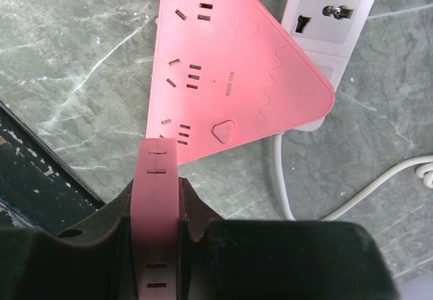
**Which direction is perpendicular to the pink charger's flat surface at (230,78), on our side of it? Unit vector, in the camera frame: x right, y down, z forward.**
(-0.11, 0.42, -0.90)

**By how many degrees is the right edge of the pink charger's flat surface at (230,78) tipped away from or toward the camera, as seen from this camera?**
toward the camera by 3°

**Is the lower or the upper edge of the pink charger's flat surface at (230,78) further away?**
the lower edge

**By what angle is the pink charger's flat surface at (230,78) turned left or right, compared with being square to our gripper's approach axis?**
left by 15°

